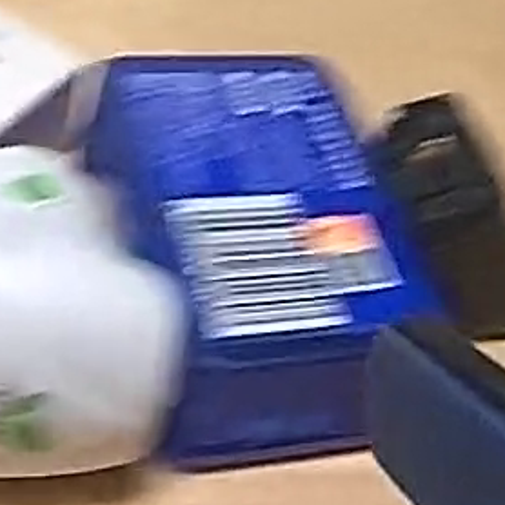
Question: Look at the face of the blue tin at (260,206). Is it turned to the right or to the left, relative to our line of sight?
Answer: right

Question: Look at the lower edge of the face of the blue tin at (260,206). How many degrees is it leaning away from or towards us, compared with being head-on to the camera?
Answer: towards by 45 degrees

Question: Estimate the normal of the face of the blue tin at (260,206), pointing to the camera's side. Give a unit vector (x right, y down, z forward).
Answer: (0.20, -0.67, -0.71)

